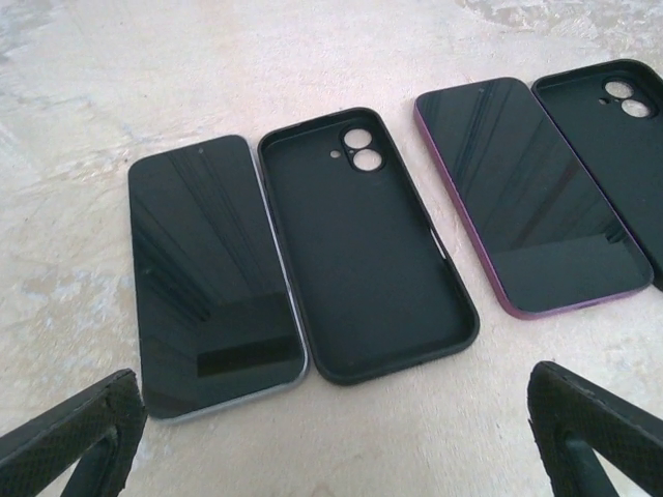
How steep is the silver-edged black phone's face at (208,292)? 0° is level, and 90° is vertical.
1°

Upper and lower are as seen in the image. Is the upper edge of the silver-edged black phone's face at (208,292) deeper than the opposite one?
yes

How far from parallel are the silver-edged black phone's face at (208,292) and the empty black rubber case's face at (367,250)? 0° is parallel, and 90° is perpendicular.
1°

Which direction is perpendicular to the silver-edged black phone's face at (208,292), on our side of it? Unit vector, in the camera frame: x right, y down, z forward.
[-0.04, -0.48, -0.87]

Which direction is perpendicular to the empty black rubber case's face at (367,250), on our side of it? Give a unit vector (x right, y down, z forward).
[-0.02, -0.50, -0.87]

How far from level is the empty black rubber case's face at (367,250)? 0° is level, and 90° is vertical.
1°

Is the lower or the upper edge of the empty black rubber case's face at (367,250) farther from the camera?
upper

